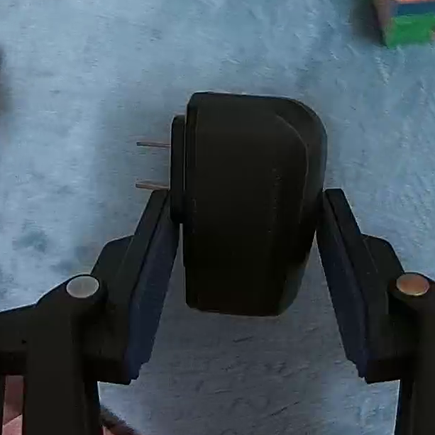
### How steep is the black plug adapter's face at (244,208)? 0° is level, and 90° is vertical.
18 deg

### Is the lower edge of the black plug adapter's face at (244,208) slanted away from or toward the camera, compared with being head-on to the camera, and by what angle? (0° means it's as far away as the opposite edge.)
23 deg away from the camera

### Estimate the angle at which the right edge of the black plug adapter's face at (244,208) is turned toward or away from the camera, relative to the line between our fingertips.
5 deg toward the camera

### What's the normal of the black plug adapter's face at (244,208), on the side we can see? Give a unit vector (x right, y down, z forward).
[-0.15, 0.41, -0.90]

